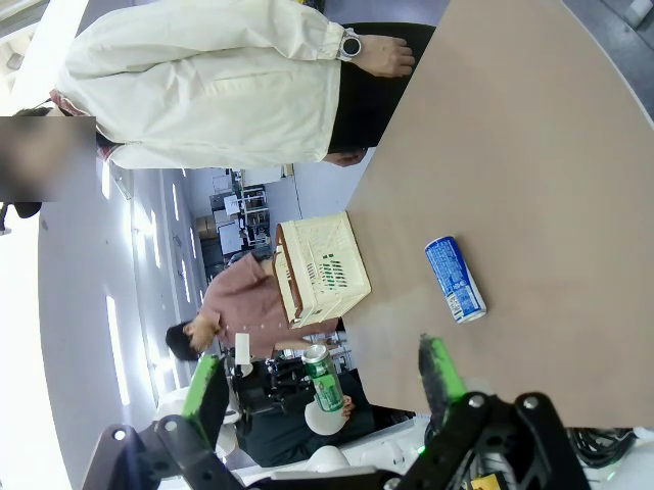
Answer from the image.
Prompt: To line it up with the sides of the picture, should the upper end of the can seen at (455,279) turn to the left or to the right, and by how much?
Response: turn it 23 deg to the right

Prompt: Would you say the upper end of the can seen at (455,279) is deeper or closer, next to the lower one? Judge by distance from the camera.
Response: deeper

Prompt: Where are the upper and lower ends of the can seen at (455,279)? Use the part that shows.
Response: (437,239) and (472,320)

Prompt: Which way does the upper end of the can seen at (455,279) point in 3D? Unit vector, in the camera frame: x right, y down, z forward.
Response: [-0.27, -0.85, 0.45]

